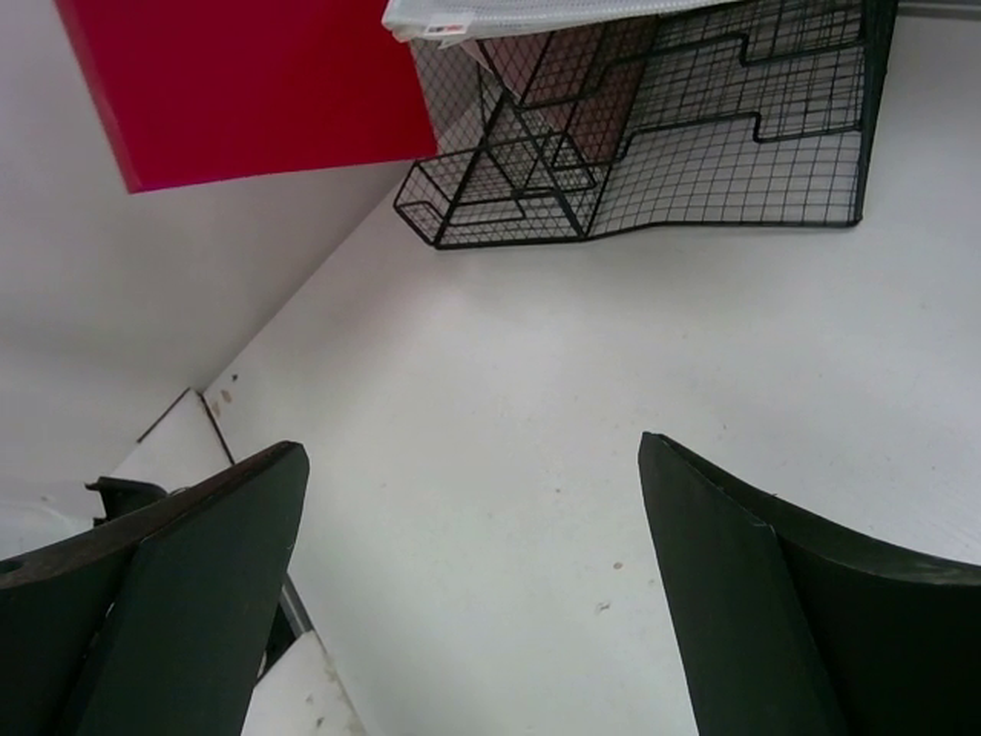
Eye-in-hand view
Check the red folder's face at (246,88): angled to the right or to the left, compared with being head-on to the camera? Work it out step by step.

Normal (right, down, forward): [0.69, 0.10, -0.72]
Result: To the right.

